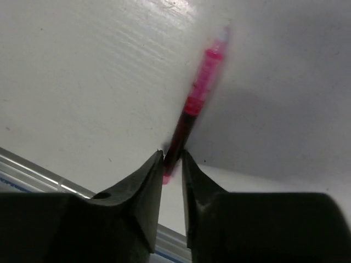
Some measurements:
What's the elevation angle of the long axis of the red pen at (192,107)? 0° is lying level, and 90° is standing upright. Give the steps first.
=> Ends: lower (161,182); upper (226,26)
Axis, upper to lower (right, down, forward): x=-0.26, y=0.69, z=0.67
Up: x=-0.30, y=0.64, z=-0.71
Result: 2 degrees.
